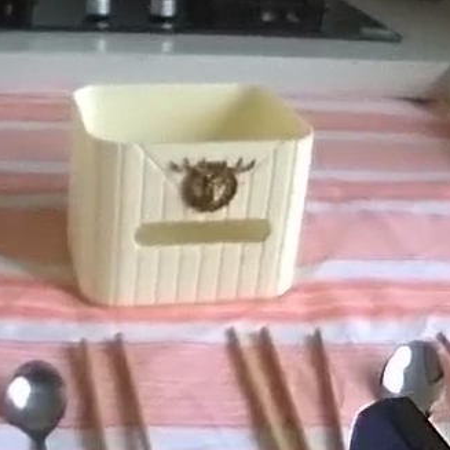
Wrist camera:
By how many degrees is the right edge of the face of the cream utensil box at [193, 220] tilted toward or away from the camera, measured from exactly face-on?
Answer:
Away from the camera by 15°.
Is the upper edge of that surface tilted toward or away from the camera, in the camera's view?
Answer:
Toward the camera.
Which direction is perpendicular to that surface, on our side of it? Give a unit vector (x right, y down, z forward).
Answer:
x=0.27, y=0.45, z=-0.85
